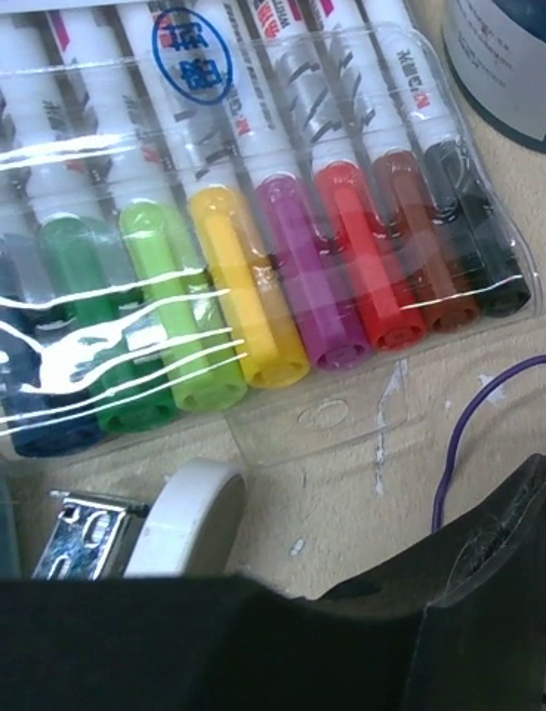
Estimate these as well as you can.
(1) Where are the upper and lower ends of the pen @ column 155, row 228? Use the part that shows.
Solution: column 70, row 8 and column 222, row 408
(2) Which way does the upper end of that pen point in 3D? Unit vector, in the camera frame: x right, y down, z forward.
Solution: [-0.30, -0.91, 0.27]
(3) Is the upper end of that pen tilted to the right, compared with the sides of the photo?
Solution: No
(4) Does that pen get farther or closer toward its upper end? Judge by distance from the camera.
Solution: Farther
